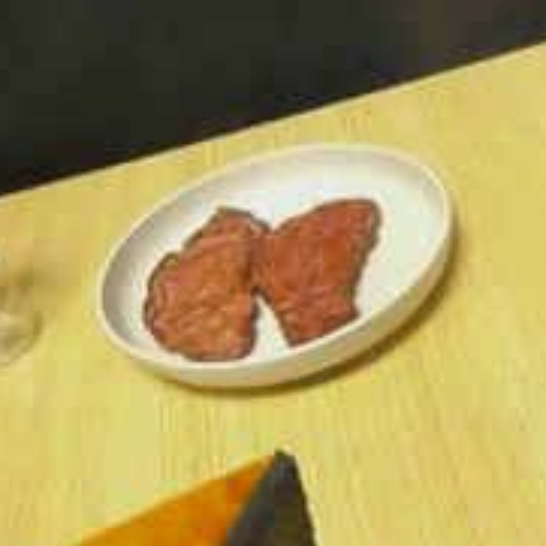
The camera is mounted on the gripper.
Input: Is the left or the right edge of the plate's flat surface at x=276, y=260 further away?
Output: left
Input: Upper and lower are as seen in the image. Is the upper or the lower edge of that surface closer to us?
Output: lower
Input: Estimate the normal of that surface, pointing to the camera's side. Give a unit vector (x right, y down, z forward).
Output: (-0.34, -0.75, -0.57)
